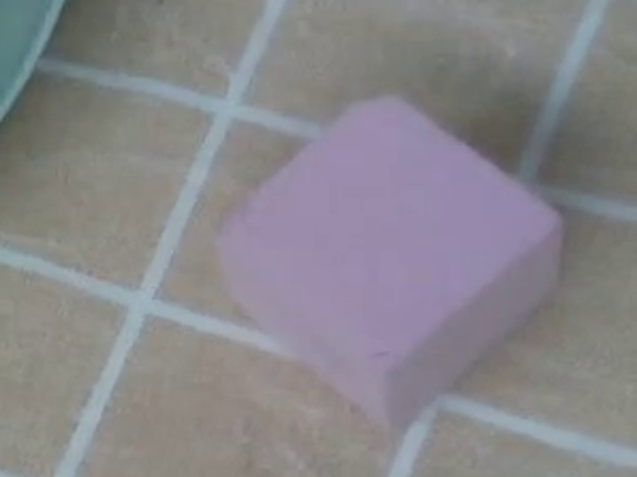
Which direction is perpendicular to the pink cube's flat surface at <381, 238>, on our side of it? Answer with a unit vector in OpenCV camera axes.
(-0.06, -0.36, -0.93)
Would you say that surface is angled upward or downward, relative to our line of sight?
up
